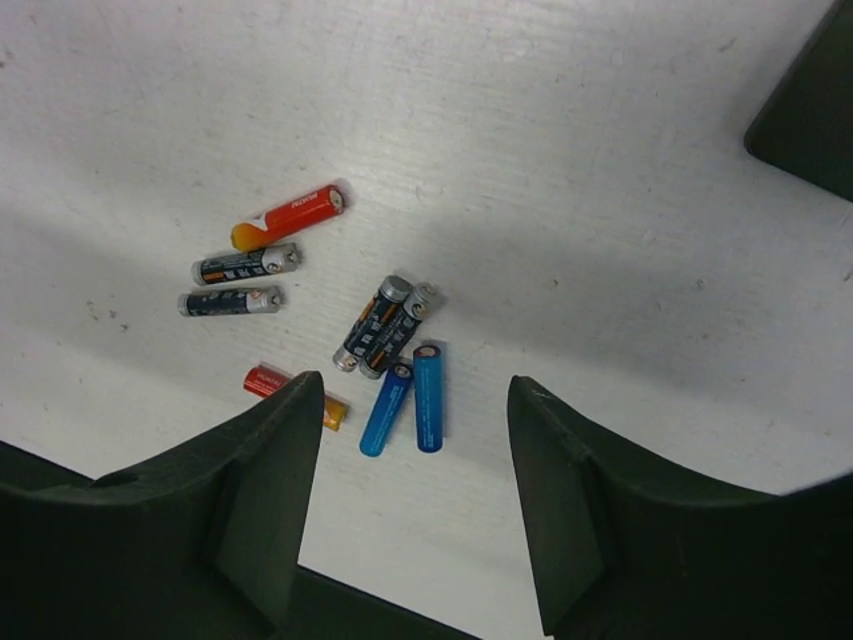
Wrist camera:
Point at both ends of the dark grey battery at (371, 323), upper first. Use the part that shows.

(402, 278) and (339, 368)

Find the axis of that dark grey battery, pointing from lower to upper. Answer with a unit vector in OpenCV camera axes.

[0.53, -0.69, -0.49]

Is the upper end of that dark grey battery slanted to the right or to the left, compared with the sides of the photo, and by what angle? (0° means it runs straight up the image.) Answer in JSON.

{"direction": "right", "degrees": 35}

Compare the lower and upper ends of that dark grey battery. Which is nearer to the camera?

Upper

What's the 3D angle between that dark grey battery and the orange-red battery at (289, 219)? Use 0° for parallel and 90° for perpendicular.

32 deg

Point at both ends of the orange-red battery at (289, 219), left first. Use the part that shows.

(233, 244) and (343, 195)

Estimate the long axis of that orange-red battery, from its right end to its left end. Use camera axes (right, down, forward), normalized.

[-0.88, 0.27, 0.39]

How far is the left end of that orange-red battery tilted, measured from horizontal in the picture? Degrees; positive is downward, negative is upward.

24

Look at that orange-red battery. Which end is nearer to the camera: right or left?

Right

